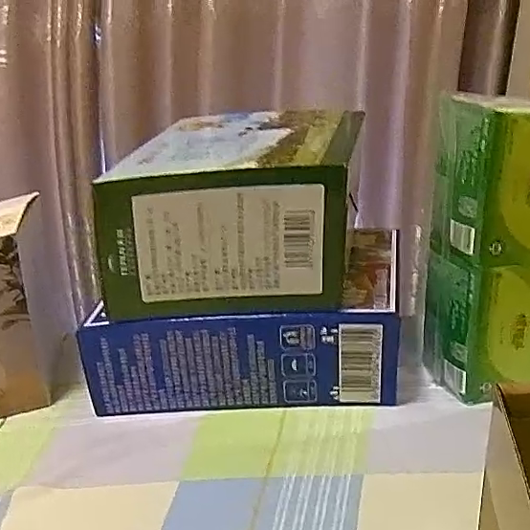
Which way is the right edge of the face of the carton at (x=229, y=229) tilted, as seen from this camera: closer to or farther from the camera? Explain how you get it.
Normal (right, down, forward): (-0.14, 0.36, -0.92)
Result: closer
